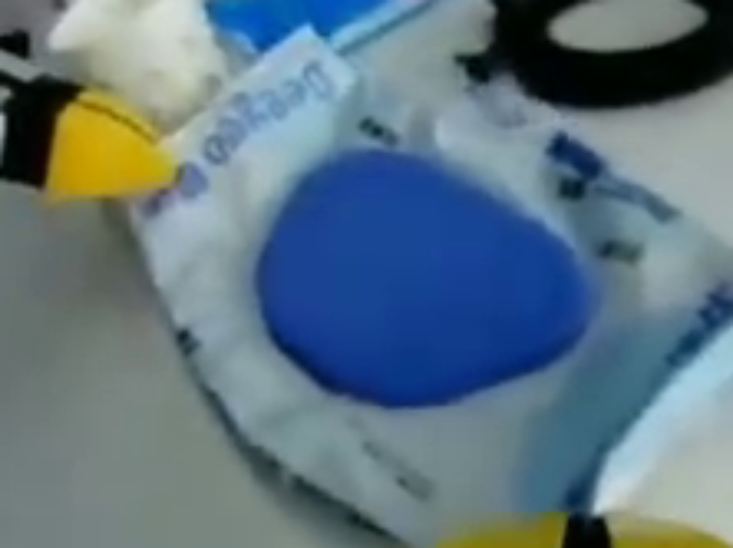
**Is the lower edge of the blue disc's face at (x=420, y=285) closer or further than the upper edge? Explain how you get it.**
Normal (right, down, forward): (-0.39, -0.55, -0.74)
Result: closer

